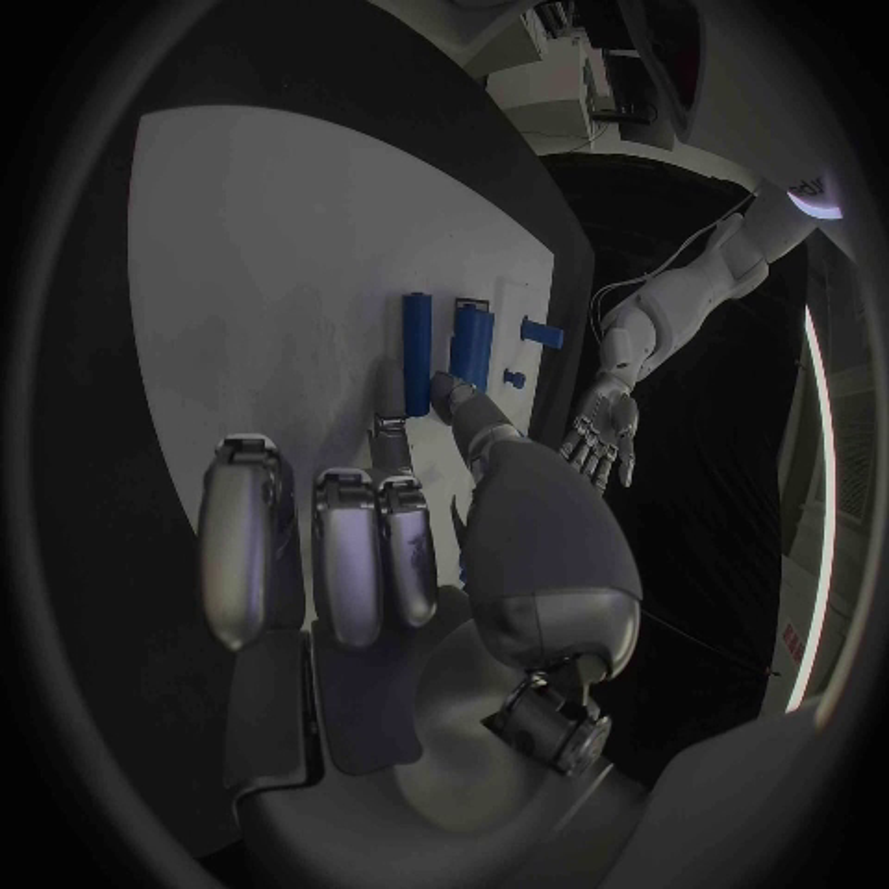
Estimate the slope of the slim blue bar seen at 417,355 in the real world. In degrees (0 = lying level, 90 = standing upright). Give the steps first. Ends: lower 417,415; upper 417,293
Axis, upper to lower (right, down, forward): [-0.02, 0.95, 0.31]
Up: [0.76, 0.32, -0.56]
Result: 7 degrees
